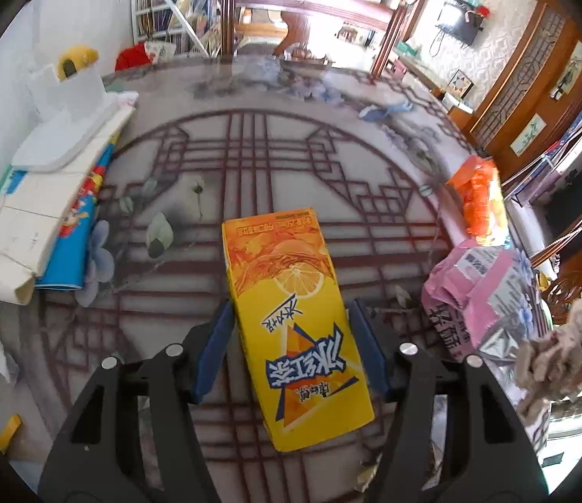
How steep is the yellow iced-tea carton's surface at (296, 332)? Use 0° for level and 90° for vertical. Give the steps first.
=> Normal (right, down, forward): (0.12, -0.36, -0.93)
Up: (0.16, -0.42, -0.89)
Result: 5°
